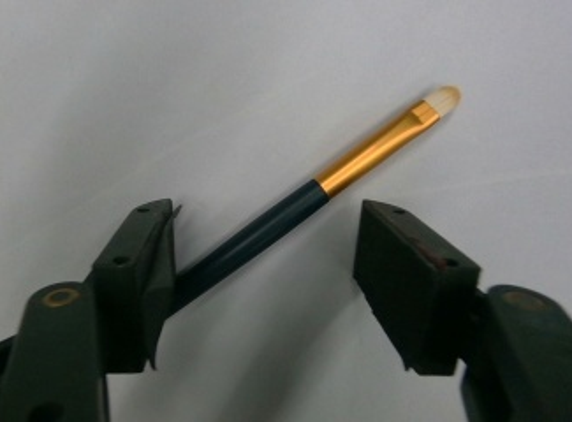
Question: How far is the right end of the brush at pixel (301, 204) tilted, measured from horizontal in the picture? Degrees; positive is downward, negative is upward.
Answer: -37

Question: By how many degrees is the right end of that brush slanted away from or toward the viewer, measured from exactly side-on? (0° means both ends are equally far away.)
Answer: 8° away

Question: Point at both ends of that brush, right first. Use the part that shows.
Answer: (457, 89) and (166, 304)

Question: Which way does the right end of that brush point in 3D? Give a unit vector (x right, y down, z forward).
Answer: (0.80, -0.60, 0.07)

